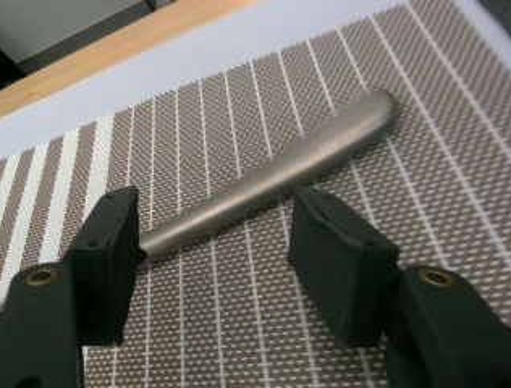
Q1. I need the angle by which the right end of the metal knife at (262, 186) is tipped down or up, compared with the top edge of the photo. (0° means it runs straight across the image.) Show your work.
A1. Ends: right (400, 108); left (143, 253)
Result: 30 deg up

